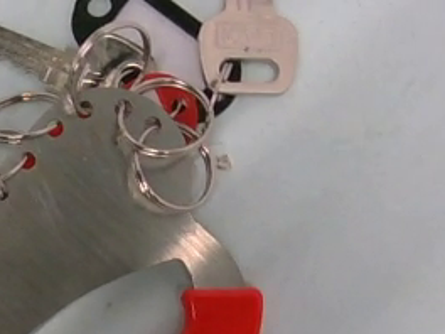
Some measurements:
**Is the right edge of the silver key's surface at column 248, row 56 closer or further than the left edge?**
Further

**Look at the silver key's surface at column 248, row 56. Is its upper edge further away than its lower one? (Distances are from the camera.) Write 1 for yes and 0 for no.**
1

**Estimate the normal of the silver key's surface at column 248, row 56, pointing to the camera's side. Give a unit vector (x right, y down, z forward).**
[0.16, -0.25, -0.95]

